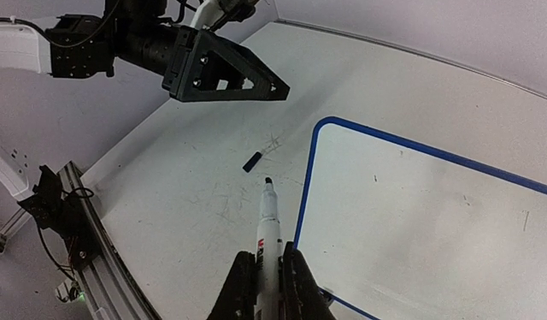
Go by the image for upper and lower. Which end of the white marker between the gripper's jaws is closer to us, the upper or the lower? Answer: the lower end
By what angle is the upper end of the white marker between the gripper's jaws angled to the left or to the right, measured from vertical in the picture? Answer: to the right by 1 degree
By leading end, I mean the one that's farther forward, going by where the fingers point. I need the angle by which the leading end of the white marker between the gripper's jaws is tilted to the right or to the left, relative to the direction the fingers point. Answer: to the right by 1 degree
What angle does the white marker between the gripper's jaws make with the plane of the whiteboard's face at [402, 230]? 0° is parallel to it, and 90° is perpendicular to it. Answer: 50 degrees
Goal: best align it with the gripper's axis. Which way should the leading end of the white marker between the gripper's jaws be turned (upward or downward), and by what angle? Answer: turn it upward by 7 degrees
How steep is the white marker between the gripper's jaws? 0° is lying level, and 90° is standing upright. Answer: 22 degrees
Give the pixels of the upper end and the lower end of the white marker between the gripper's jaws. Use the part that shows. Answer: [269, 178] and [267, 319]
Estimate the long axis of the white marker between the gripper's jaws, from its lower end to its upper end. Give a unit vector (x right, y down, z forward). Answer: [0.00, -0.47, 0.88]
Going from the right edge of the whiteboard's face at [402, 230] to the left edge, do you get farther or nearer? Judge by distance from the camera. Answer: farther
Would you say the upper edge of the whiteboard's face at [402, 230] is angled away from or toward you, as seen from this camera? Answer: toward me
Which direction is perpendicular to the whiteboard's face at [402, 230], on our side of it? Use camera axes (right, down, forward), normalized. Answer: [-0.64, 0.28, -0.72]
